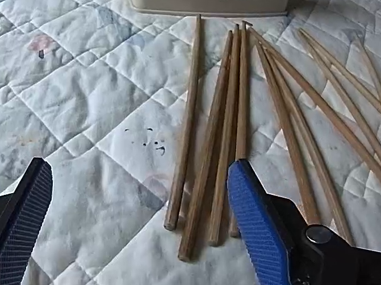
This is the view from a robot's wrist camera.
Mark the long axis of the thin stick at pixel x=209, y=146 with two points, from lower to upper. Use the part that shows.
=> x=182, y=260 and x=230, y=30
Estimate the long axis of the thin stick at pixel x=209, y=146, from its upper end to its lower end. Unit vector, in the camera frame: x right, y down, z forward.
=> [-0.19, 0.72, -0.67]
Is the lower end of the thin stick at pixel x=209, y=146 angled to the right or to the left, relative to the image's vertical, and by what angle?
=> 12 degrees left
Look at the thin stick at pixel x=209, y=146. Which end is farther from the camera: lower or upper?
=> Upper
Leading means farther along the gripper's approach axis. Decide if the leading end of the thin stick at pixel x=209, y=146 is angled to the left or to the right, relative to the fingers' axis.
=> Right
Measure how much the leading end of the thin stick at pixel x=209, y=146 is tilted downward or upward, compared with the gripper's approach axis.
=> 23 degrees up
